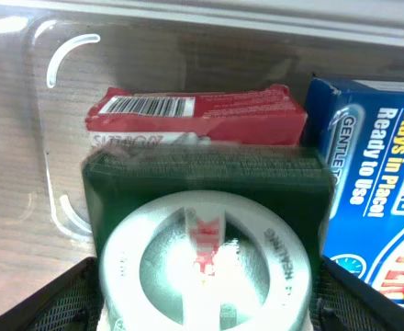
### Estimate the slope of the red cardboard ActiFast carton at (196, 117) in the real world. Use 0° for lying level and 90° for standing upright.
1°

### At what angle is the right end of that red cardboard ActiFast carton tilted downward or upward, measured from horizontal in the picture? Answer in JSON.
{"direction": "up", "degrees": 1}

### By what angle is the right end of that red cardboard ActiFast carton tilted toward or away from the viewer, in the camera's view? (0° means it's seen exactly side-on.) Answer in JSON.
{"direction": "toward", "degrees": 3}

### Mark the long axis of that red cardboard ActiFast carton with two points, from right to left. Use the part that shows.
(306, 116) and (85, 118)

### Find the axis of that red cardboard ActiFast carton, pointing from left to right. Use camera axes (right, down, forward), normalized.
x=1.00, y=-0.01, z=-0.03

